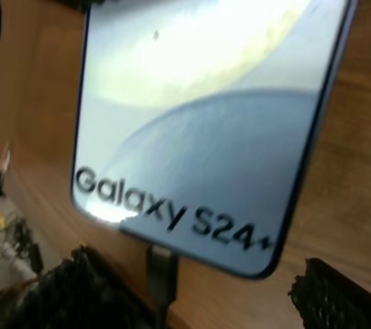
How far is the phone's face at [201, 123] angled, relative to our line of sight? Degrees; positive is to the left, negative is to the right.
20

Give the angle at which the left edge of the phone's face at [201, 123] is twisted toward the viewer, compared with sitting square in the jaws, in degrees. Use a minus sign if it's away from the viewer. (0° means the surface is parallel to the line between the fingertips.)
-19

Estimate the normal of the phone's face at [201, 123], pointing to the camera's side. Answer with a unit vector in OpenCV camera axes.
x=-0.39, y=0.12, z=-0.91

